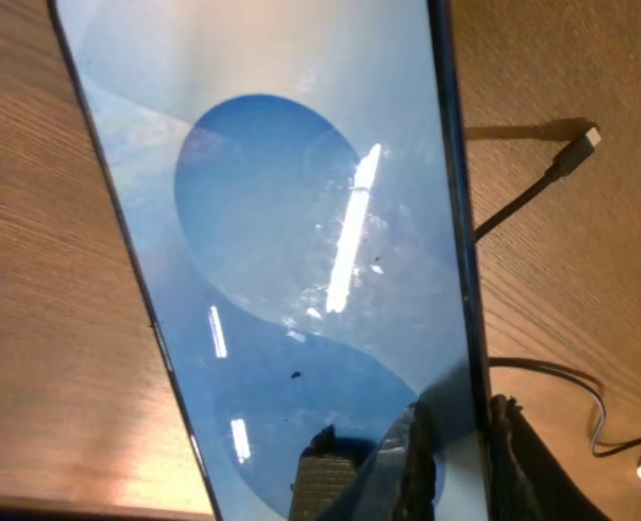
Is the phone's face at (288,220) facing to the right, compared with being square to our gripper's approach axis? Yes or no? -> no
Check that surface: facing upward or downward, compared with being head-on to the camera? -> down
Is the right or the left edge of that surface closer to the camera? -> right
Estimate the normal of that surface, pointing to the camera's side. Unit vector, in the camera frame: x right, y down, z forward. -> [-0.42, 0.36, -0.83]
